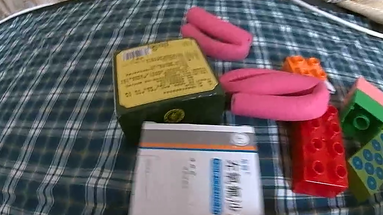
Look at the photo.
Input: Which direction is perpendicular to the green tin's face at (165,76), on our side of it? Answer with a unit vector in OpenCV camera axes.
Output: x=0.00, y=-0.64, z=-0.77
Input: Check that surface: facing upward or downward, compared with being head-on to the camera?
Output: up
